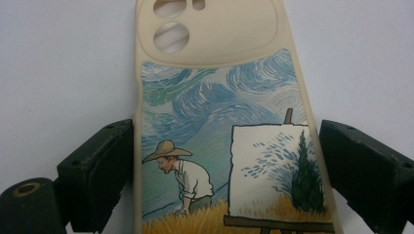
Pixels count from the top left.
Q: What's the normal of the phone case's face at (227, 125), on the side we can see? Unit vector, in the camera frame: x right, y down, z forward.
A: [-0.04, -0.37, -0.93]
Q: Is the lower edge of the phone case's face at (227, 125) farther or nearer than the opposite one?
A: nearer
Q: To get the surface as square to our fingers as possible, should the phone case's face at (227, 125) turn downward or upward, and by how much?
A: turn it 39° downward
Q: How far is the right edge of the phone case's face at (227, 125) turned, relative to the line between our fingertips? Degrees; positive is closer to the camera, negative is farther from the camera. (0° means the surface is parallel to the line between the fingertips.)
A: 2
